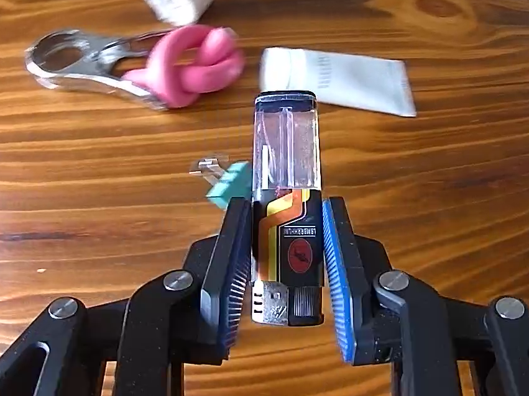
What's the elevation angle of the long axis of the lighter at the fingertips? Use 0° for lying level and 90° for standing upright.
3 degrees
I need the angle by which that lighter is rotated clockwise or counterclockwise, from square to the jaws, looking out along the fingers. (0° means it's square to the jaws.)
3 degrees counterclockwise
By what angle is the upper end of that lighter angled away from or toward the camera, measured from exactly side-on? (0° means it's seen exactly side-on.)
13 degrees away
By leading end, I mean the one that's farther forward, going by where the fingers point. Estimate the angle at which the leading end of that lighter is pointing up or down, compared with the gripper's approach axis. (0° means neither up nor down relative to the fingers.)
48 degrees up
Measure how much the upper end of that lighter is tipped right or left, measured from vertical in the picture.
2 degrees left
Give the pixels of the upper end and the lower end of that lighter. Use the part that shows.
(281, 91) and (292, 326)
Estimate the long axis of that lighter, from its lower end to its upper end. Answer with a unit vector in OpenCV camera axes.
x=-0.02, y=-0.97, z=0.23
